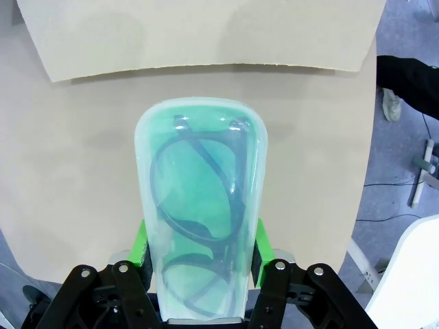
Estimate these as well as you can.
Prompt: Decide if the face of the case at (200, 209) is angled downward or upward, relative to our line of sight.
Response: Downward.

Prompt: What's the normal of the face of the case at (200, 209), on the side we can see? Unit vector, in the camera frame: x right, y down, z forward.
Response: [0.03, 0.25, -0.97]

